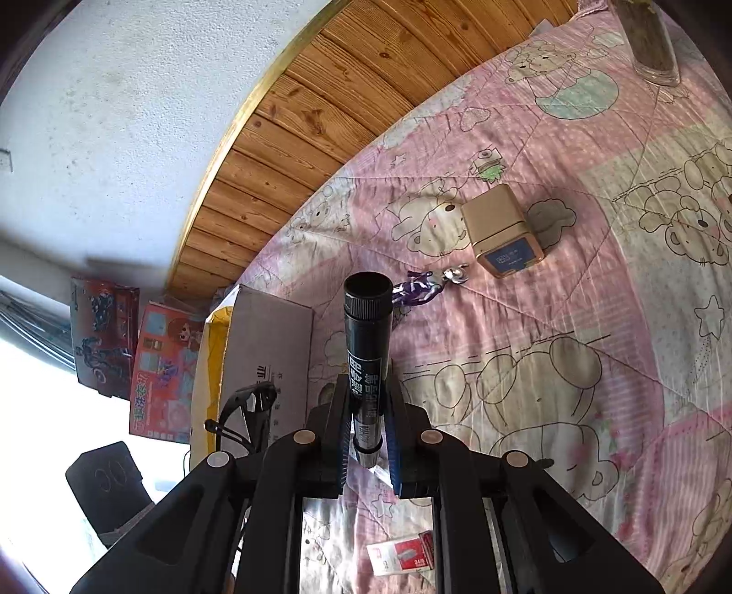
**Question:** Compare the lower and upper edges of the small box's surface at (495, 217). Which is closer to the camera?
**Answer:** the lower edge

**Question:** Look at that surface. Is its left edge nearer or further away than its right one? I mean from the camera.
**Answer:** further away

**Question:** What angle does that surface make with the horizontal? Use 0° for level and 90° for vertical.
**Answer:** 1°

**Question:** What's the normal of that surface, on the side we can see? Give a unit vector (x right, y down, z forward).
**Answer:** x=-0.72, y=-0.28, z=-0.63

